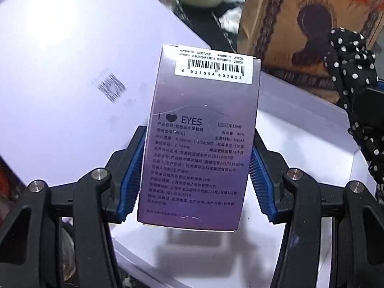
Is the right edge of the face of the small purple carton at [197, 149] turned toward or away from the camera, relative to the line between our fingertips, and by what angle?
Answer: 3 deg away
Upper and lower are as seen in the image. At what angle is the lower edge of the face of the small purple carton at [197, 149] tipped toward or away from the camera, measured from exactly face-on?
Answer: 7 deg away
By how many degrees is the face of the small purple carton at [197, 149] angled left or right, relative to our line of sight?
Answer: 5 deg right
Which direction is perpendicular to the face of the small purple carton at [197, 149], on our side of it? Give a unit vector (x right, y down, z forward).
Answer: (0.06, 0.10, -0.99)
